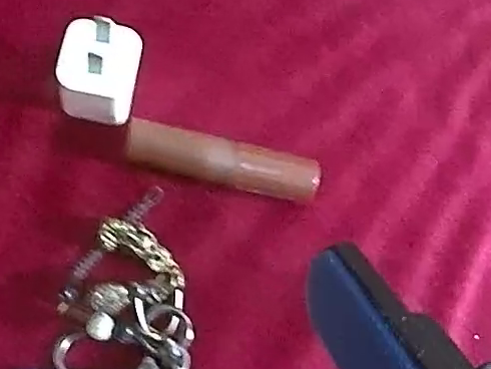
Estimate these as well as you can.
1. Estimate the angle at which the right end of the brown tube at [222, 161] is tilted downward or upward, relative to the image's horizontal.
14 deg down
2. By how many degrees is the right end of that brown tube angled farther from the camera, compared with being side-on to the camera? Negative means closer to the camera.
8
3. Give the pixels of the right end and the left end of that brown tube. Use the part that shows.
[319, 185] and [125, 137]
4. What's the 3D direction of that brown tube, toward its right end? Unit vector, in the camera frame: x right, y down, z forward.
(0.96, 0.24, 0.18)
